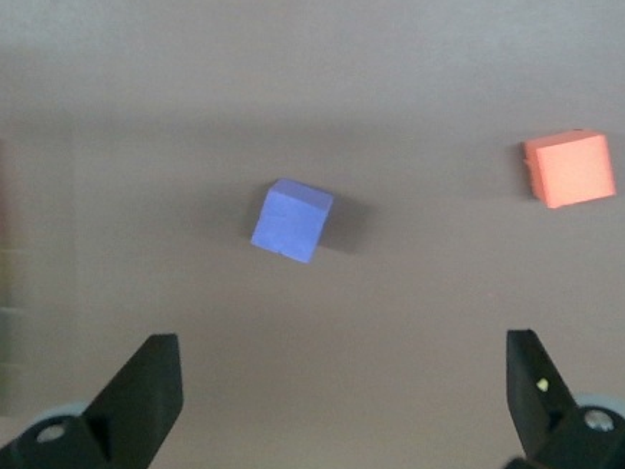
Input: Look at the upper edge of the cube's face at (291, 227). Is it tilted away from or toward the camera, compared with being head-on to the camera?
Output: toward
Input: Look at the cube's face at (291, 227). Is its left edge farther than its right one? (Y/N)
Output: Y
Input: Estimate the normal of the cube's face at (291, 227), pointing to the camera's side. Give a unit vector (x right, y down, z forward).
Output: x=-0.14, y=0.30, z=-0.94
